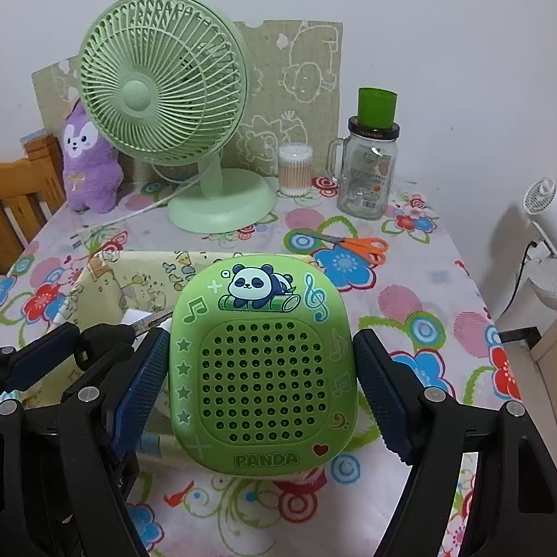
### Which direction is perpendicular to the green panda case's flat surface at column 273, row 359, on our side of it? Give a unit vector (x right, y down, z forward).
[0.06, -0.44, -0.90]

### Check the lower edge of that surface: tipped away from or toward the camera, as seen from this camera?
toward the camera

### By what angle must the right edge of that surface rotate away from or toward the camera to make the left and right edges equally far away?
turn it toward the camera by 3 degrees

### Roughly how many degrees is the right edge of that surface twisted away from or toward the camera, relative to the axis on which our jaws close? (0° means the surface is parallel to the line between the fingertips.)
away from the camera by 1 degree

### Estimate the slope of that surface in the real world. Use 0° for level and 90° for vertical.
18 degrees

